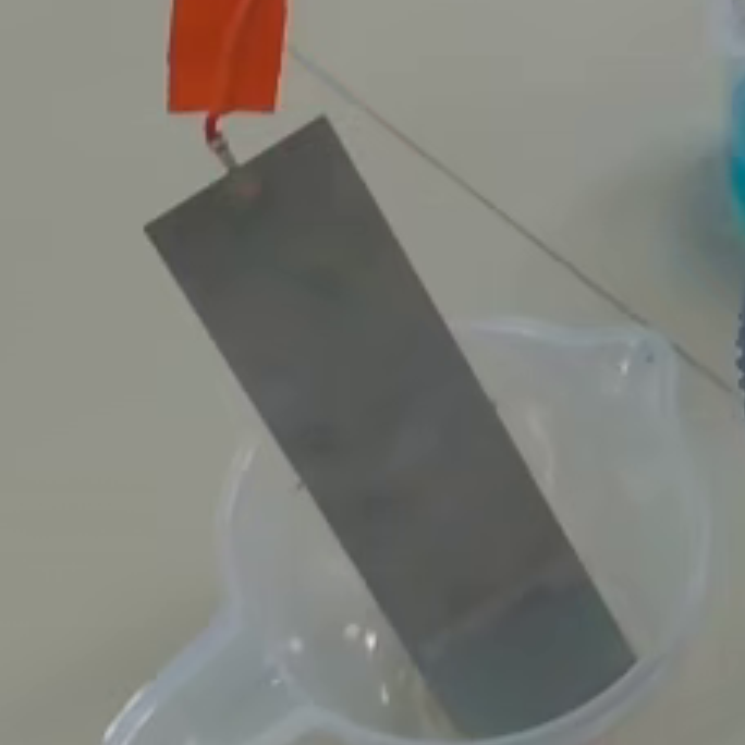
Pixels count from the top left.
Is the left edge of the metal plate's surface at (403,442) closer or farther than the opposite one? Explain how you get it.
Normal (right, down, forward): [0.26, 0.23, -0.94]
Result: closer
